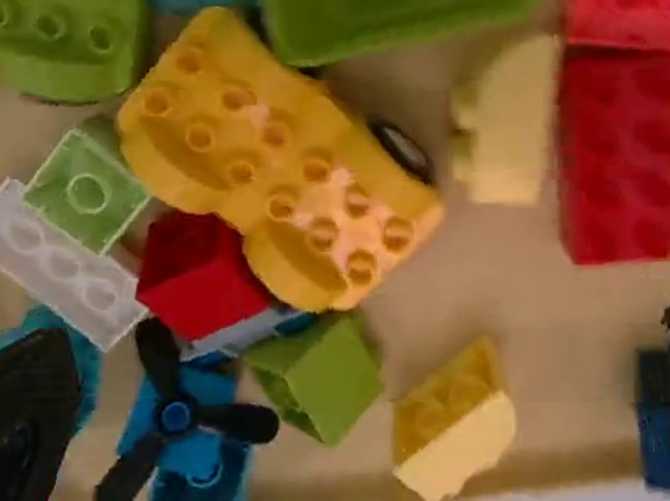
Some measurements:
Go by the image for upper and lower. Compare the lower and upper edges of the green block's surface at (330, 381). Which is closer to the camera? the upper edge
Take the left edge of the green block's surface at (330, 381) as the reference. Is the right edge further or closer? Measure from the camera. further
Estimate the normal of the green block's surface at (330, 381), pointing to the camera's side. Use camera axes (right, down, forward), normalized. (0.56, 0.11, -0.82)
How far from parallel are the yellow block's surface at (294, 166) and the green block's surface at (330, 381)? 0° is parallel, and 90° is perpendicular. 44°
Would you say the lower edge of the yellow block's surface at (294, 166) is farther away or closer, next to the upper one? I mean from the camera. farther away
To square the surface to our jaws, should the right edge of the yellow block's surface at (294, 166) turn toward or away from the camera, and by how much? turn it 2° away from the camera
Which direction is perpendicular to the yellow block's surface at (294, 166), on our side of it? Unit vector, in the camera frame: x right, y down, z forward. (-0.09, 0.45, -0.89)
